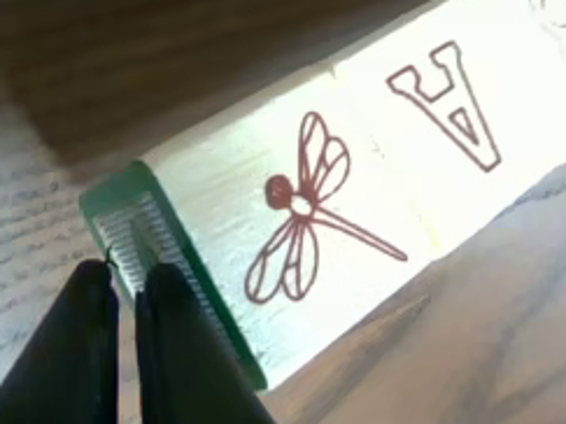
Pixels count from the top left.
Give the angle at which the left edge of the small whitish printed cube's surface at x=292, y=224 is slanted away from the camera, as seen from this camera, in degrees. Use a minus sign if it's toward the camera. -33
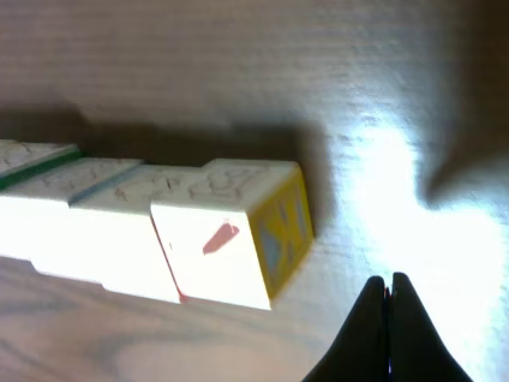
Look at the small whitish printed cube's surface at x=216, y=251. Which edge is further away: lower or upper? lower
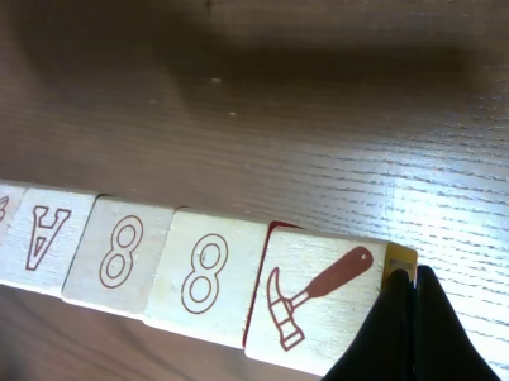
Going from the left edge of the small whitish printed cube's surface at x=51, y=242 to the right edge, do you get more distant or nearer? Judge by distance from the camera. nearer
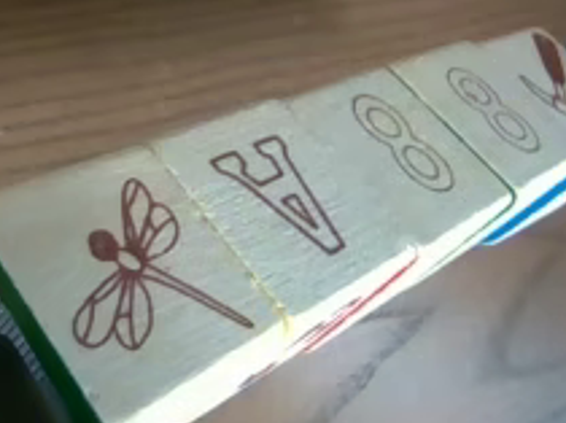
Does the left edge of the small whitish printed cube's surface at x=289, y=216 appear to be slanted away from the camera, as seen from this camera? nope
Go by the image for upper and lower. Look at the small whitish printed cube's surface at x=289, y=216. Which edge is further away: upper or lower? upper
